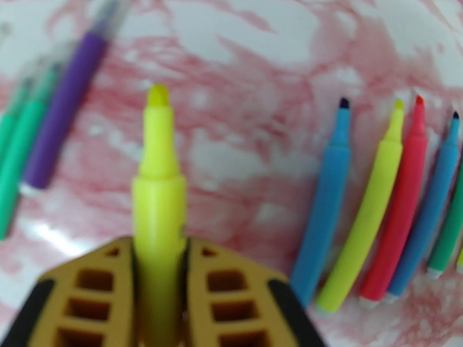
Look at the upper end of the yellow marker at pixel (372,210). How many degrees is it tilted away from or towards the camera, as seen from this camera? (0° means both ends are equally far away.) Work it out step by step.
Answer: Ends: upper (399,100); lower (323,311)
Axis, lower to upper (right, down, forward): x=0.37, y=-0.93, z=0.03
Result: away by 4 degrees
